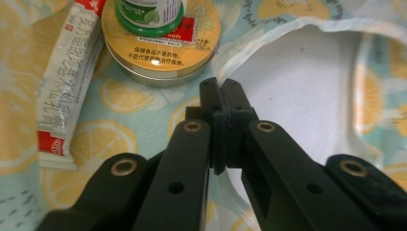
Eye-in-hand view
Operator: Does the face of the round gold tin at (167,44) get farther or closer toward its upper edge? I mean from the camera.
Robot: Farther
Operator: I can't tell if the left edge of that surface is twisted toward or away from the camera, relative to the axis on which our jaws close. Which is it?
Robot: Toward
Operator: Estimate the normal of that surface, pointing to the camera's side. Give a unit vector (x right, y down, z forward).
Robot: [0.15, -0.28, -0.95]
